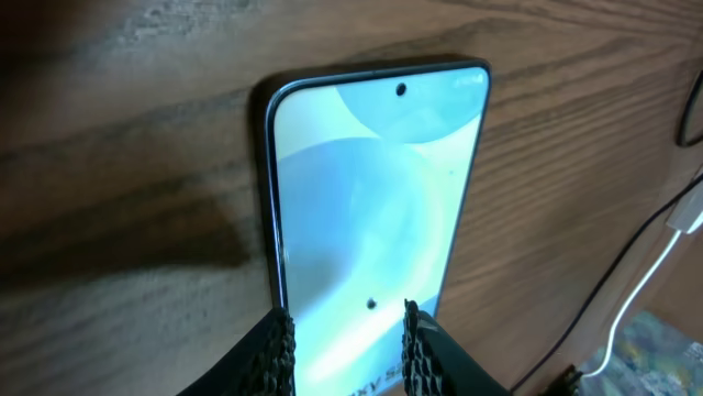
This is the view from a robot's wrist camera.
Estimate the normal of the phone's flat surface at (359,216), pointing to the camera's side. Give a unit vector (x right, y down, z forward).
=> [0.54, 0.46, -0.71]
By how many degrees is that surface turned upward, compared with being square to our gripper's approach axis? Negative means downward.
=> -7
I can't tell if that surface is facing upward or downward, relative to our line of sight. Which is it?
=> Down
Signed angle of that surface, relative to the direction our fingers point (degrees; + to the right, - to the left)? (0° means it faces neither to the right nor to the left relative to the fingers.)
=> 33
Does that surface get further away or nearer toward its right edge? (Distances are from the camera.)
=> Further away
